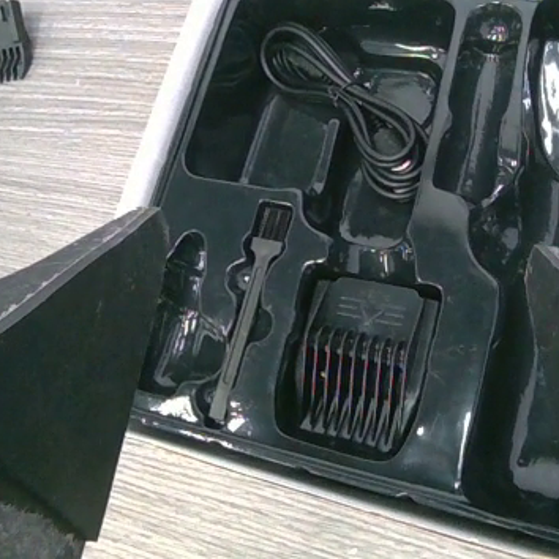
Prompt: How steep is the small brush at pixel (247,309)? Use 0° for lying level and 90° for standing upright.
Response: 1°

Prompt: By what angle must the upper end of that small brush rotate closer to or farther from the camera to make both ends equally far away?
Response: turn it 7° closer to the camera

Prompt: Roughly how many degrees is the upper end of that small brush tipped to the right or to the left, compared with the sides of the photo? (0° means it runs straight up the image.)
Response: 16° to the right

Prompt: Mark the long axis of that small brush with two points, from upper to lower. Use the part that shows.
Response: (278,203) and (215,422)

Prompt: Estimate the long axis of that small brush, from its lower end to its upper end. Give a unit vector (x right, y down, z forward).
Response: [0.26, -0.95, 0.16]

